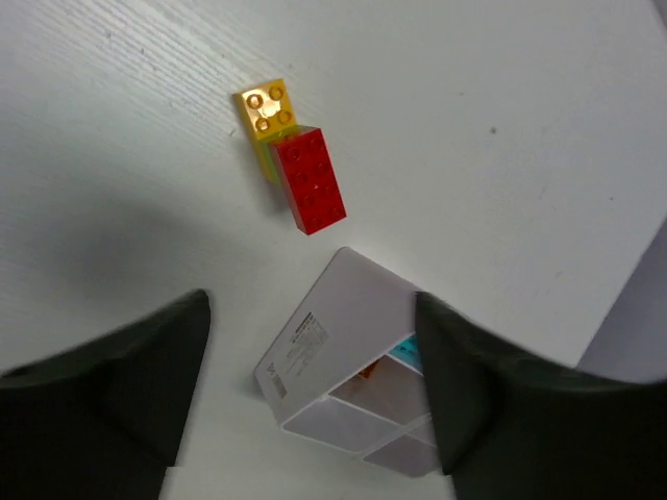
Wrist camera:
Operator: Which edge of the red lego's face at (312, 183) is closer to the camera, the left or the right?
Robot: The left edge.
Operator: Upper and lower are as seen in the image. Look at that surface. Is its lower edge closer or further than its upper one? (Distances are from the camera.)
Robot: Further.
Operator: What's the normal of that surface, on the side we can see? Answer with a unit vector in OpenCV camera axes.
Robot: [0.38, 0.35, -0.86]
